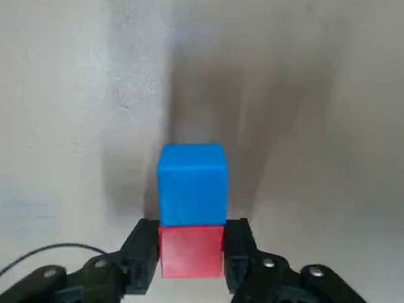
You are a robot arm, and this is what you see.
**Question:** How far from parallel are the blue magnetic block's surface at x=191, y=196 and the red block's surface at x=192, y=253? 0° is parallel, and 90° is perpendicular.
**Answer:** 1°.

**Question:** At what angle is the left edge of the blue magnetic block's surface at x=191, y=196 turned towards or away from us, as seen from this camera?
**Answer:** 0°.

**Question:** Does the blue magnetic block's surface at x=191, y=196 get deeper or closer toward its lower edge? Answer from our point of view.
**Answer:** Deeper.

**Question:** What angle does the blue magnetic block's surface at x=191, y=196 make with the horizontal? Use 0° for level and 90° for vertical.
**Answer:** 3°.

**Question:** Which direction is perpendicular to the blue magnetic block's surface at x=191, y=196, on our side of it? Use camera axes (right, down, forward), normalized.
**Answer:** (0.04, 0.29, -0.96)

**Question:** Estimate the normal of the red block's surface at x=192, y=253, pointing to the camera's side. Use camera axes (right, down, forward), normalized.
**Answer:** (0.04, 0.27, -0.96)

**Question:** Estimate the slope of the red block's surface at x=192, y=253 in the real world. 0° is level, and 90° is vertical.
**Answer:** 4°.

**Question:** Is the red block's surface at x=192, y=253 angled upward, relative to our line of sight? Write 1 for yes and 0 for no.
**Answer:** 0

